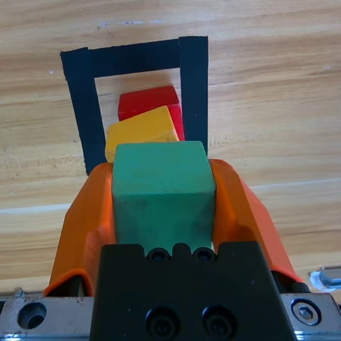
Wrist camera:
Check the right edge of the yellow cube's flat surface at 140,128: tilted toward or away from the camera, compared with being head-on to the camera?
Toward.
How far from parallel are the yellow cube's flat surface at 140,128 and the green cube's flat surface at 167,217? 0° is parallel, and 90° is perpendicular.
81°.
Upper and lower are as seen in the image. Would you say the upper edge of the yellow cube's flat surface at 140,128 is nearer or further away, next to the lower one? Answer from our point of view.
Further away.
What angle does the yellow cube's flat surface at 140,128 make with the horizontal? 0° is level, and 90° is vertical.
83°.
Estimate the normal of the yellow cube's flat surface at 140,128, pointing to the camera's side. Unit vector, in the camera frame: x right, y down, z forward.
(-0.29, -0.73, -0.62)
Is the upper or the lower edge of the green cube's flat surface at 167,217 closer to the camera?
Upper.
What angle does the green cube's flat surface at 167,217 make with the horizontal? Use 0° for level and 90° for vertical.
2°.
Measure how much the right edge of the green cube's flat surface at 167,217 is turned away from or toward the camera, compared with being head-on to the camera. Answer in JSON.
{"direction": "away", "degrees": 5}
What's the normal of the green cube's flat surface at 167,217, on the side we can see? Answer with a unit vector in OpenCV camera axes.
(0.08, 0.50, -0.86)
